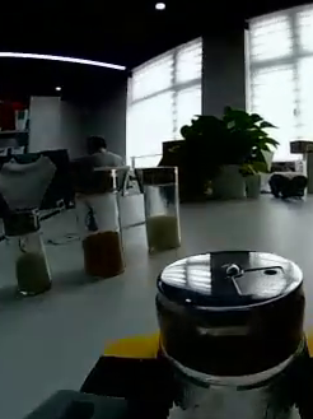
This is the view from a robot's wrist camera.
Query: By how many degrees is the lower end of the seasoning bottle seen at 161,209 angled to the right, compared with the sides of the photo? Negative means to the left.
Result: 2
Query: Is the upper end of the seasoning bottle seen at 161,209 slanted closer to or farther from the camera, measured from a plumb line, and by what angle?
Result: closer to the camera by 1°
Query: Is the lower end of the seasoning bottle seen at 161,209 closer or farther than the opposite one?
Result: farther
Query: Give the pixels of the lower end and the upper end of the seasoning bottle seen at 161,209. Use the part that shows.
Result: 164,251 and 160,167
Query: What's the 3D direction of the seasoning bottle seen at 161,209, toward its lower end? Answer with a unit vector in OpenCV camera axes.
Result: x=0.05, y=0.99, z=0.17
